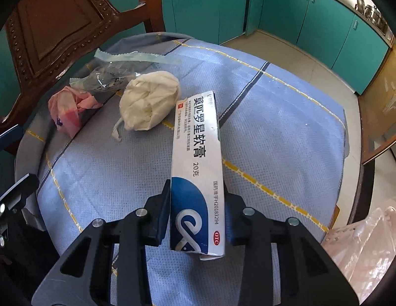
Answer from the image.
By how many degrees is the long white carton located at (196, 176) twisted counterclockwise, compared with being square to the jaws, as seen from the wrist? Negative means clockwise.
1
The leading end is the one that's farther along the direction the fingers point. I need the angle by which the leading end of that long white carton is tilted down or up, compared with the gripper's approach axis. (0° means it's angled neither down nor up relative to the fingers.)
up by 48 degrees
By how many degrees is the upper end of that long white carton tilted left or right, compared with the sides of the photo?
left by 1 degree
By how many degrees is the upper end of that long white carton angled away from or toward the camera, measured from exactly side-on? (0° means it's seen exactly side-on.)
away by 22 degrees
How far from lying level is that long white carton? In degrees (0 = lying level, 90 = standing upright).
0 degrees
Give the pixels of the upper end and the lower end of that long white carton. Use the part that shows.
(195, 91) and (197, 259)
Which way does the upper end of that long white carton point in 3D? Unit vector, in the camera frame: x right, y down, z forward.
x=-0.02, y=-0.91, z=0.42
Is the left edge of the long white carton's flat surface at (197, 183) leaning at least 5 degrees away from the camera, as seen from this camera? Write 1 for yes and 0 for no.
1
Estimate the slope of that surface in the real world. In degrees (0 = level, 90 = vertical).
20 degrees
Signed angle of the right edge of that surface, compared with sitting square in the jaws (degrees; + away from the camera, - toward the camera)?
-24
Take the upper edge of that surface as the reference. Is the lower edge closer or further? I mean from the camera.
closer
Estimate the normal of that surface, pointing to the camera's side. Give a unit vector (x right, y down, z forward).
x=-0.39, y=-0.37, z=-0.84
